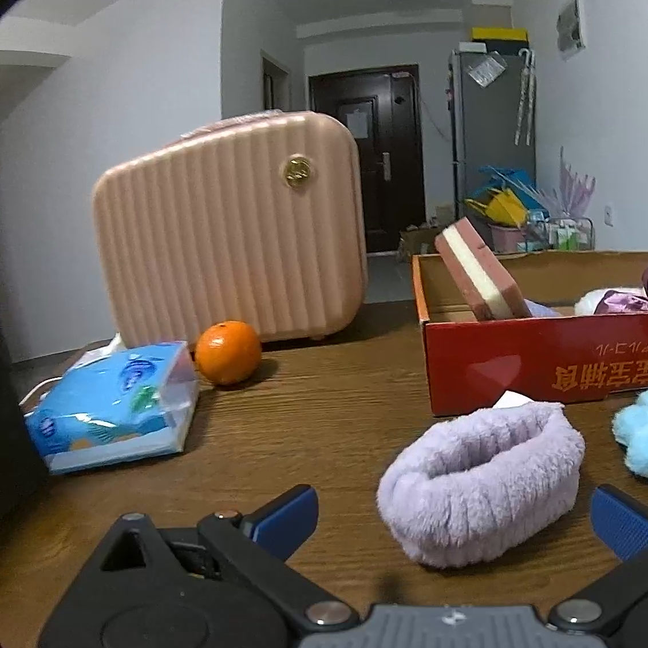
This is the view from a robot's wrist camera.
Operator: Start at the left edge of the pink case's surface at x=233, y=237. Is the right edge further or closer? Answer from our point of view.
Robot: Closer
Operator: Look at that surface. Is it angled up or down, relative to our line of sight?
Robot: Down
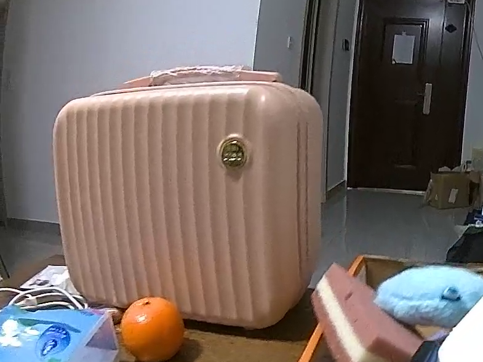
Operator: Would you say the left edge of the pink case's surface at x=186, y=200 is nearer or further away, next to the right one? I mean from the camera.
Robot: Further away
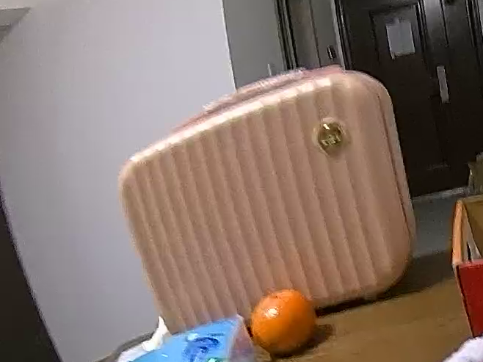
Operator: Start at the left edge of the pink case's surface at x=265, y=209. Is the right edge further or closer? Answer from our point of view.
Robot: Closer
